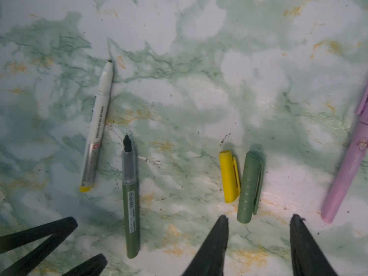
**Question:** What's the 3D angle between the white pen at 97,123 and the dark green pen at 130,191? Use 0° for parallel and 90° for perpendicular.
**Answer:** 17 degrees.

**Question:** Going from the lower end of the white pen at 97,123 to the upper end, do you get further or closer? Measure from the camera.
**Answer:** Closer.

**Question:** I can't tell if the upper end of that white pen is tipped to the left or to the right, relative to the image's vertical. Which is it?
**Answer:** Right.

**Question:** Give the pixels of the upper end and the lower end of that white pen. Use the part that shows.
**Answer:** 109,59 and 83,192

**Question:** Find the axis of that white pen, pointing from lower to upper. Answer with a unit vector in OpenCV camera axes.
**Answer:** (0.25, -0.90, -0.36)

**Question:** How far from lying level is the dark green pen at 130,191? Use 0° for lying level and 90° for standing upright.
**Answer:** 0 degrees.

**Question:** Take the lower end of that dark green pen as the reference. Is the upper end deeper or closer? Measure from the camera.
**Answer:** Closer.

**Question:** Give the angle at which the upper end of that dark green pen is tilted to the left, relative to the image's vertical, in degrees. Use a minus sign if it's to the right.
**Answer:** 3

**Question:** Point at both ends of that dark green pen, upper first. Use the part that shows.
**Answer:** 127,134 and 133,257

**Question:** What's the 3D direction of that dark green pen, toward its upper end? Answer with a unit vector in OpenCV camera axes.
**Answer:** (-0.01, -0.97, -0.24)

